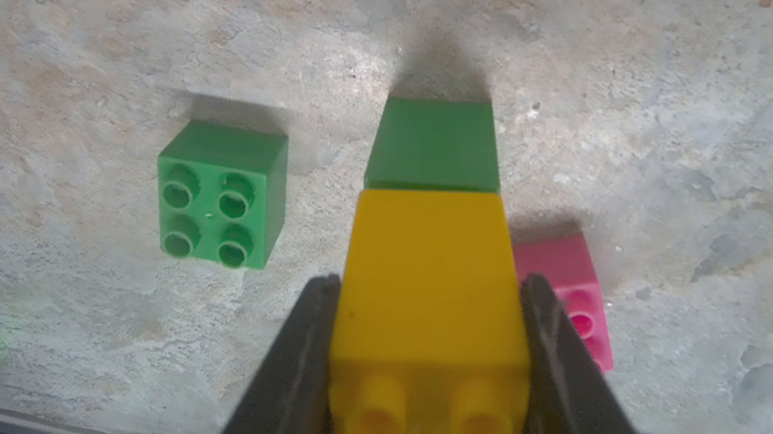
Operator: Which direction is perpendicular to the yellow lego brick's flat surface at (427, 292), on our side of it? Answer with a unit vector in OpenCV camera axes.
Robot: [-0.01, -0.74, -0.67]
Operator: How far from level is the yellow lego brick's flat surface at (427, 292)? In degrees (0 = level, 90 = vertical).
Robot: 87 deg
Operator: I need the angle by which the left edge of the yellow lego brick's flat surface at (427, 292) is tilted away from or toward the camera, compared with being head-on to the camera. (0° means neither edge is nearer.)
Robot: toward the camera by 2 deg
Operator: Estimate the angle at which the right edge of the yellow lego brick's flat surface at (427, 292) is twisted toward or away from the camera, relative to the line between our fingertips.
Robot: away from the camera by 1 deg
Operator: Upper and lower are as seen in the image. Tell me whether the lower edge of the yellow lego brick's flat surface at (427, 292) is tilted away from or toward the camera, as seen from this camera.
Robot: toward the camera
